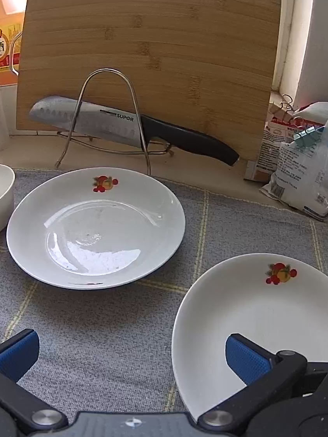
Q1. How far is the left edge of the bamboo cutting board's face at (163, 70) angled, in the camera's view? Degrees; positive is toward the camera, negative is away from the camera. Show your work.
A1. Normal (right, down, forward): (-0.14, 0.35, -0.93)
Result: -8

